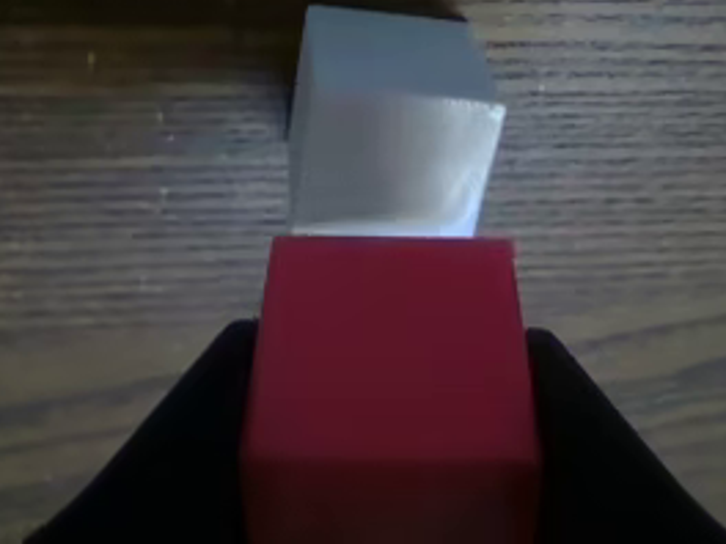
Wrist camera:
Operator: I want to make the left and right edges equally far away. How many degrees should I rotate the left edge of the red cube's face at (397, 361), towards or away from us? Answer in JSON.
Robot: {"turn": "away", "degrees": 5}
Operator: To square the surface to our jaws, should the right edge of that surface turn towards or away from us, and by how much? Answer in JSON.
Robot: {"turn": "towards", "degrees": 5}
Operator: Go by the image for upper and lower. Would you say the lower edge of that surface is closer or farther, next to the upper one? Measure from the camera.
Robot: closer
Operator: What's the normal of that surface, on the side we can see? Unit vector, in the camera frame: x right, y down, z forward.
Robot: [0.05, -0.67, -0.74]
